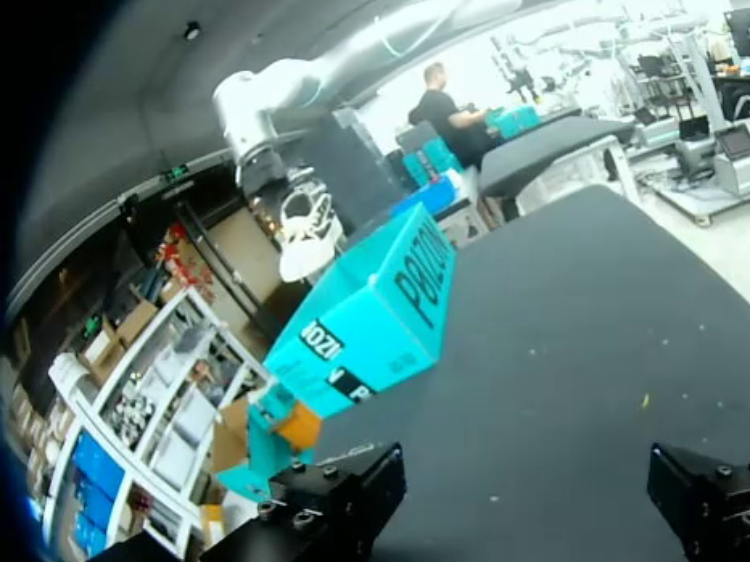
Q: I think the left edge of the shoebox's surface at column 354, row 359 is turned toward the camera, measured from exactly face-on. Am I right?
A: no
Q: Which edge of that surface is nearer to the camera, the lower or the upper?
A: the upper edge
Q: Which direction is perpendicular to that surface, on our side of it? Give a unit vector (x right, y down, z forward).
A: [-0.24, 0.46, -0.86]
